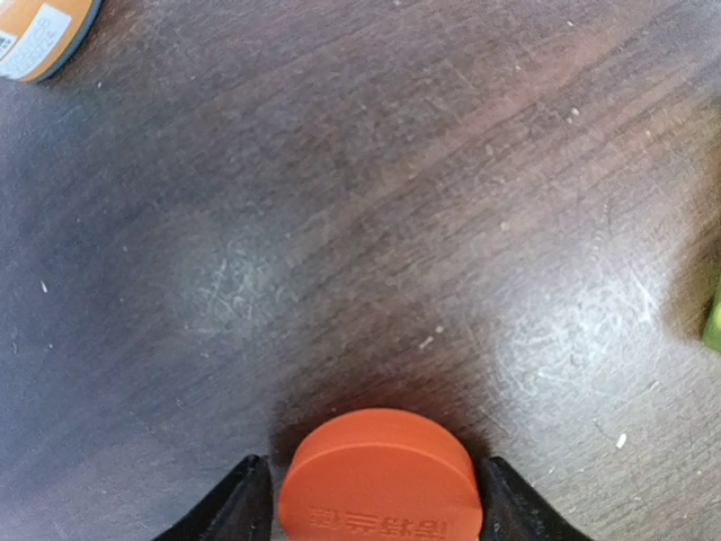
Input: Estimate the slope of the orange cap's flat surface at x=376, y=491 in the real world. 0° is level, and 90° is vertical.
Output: 8 degrees
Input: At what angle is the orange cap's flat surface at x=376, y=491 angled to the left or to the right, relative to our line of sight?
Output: 2 degrees left
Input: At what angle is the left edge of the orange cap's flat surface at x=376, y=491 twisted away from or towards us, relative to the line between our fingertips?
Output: 2 degrees away
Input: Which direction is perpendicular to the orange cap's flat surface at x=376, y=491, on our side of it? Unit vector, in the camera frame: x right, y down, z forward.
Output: (-0.08, -0.01, -1.00)
